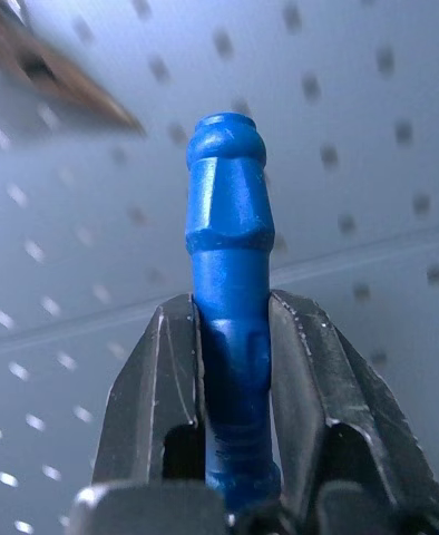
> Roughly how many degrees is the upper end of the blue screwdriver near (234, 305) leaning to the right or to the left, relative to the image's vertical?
To the left by 2°
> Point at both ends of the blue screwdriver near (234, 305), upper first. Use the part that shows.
(225, 112) and (242, 511)
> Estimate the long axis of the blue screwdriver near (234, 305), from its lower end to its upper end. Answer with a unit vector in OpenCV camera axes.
(-0.04, -0.99, 0.10)
